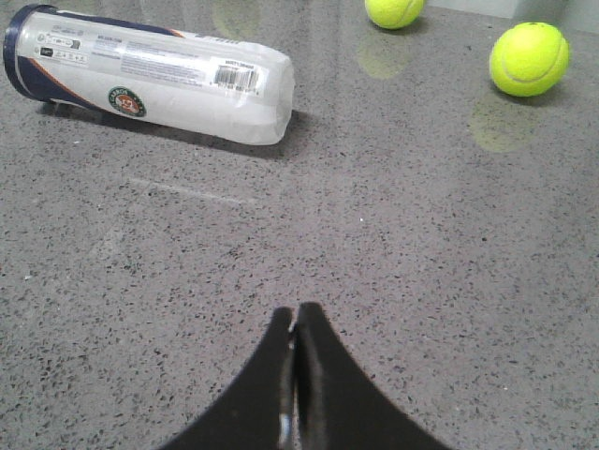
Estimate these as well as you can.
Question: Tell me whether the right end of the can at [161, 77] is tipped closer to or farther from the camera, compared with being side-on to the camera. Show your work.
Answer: Ends: right [292, 104]; left [3, 46]
Axis, left to right (right, down, forward): [0.97, 0.22, -0.12]
Result: closer to the camera

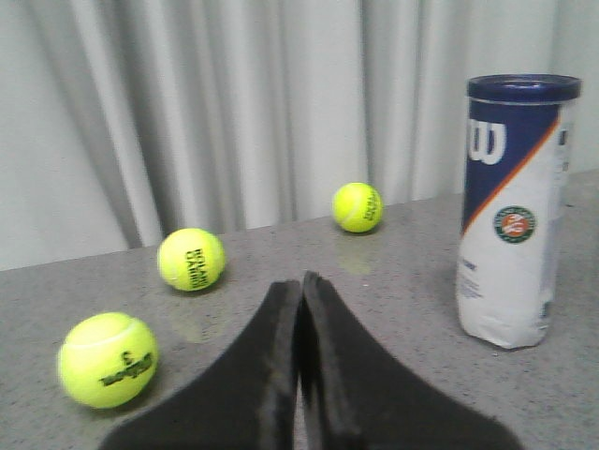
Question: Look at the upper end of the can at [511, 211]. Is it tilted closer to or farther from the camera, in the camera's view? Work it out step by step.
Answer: Ends: upper [523, 74]; lower [500, 347]
Axis, lower to upper (right, down, forward): [-0.08, -0.91, -0.40]
Result: closer to the camera

